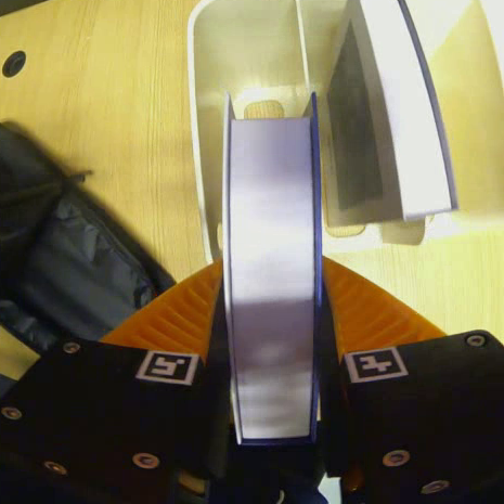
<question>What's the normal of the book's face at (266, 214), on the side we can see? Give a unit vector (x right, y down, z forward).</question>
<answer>(-0.04, 0.14, -0.99)</answer>
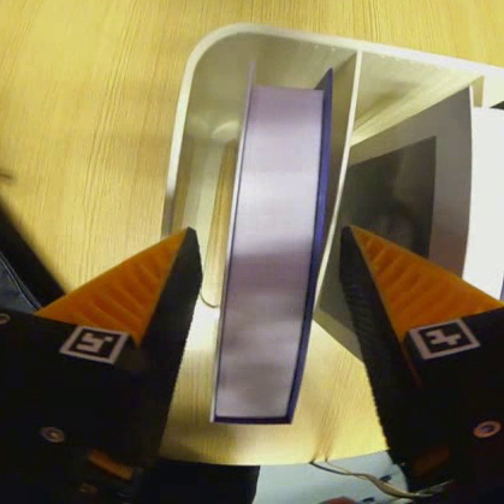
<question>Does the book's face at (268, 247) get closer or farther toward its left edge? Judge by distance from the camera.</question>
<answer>Closer.</answer>
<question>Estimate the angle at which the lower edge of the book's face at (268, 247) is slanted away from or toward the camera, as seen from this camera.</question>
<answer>Away from the camera by 8°.</answer>
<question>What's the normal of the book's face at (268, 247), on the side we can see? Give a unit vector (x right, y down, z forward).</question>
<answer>(0.12, 0.15, -0.98)</answer>
